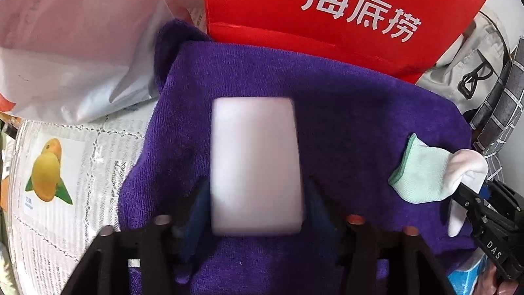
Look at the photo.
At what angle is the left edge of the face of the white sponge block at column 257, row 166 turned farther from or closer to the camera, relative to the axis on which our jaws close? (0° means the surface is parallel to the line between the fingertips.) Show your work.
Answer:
Normal (right, down, forward): x=0.22, y=-0.38, z=-0.90
Line between the fingertips: x=1.00, y=0.00, z=0.03
Result: 11° closer
